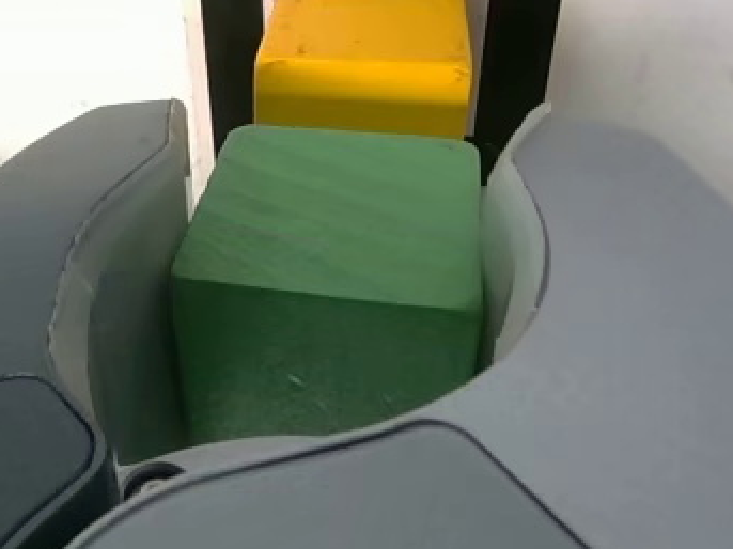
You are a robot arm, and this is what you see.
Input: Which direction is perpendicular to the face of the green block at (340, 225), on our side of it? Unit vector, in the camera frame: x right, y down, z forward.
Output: [0.05, -0.71, -0.70]
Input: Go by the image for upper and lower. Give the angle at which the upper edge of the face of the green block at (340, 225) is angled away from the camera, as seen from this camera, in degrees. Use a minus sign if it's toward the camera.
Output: 49
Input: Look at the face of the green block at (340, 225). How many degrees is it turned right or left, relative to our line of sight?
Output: 3 degrees right.
